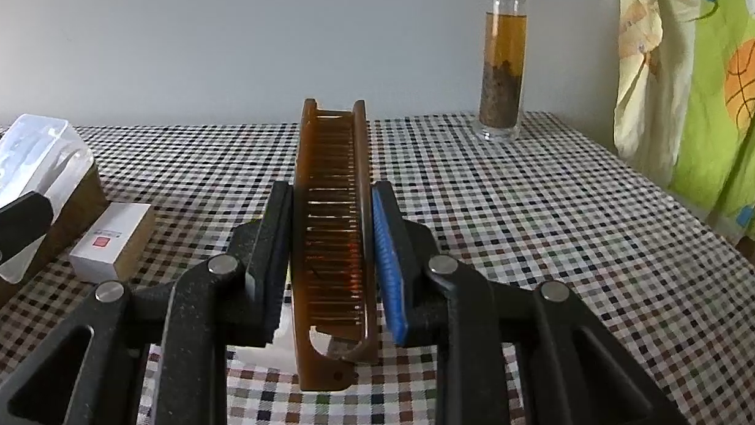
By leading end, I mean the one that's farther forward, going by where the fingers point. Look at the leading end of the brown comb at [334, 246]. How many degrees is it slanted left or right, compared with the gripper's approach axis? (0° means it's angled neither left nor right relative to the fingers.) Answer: Right by 2 degrees
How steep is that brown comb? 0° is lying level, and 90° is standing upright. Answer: 32 degrees
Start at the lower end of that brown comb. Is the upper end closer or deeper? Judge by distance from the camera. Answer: Deeper
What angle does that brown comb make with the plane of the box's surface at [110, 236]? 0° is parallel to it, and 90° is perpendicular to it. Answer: 32 degrees
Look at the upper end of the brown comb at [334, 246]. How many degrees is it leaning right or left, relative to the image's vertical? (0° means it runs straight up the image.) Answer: Right by 1 degree
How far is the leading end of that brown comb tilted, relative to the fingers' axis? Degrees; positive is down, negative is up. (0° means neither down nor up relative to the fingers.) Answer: -34
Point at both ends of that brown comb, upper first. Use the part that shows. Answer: [336, 100] and [331, 391]
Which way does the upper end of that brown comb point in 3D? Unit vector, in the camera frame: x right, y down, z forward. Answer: x=-0.05, y=-0.92, z=0.39
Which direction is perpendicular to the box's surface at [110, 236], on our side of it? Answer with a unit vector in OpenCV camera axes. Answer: x=0.04, y=-0.82, z=-0.57
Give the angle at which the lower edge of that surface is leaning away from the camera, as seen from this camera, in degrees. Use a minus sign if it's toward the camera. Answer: -55
